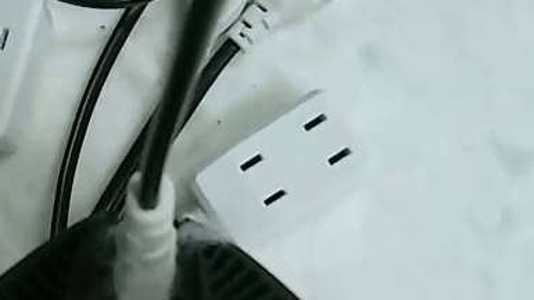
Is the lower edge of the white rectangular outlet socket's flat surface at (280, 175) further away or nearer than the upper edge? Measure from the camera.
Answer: Nearer.
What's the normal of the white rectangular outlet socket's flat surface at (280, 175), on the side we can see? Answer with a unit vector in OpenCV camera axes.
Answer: [0.09, -0.26, -0.96]
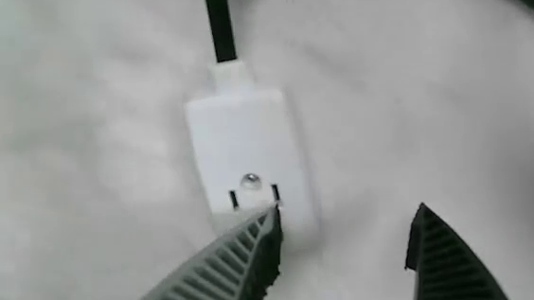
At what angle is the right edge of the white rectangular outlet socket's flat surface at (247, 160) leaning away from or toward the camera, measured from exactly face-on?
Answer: 5 degrees toward the camera.
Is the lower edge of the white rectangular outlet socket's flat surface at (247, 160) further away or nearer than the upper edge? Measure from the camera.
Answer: Further away.
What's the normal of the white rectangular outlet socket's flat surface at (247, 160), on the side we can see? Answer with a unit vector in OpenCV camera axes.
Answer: [-0.03, 0.44, -0.90]
